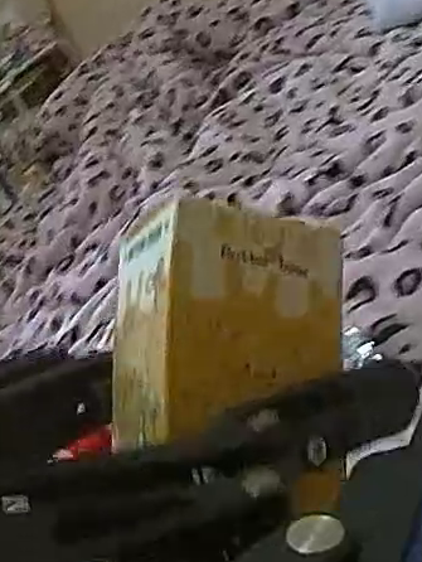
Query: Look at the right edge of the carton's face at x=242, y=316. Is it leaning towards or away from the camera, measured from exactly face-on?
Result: away from the camera
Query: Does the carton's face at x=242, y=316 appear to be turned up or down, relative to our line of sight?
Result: up
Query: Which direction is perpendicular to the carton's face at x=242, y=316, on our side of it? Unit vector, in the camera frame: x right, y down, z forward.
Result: x=0.40, y=-0.17, z=-0.90
